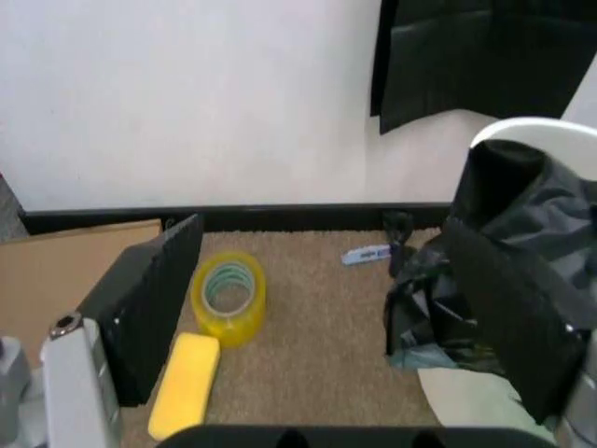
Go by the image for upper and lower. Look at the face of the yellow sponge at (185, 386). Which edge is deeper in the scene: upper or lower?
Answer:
Upper
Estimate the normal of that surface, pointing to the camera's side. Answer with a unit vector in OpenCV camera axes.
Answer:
(0.07, -0.71, -0.70)
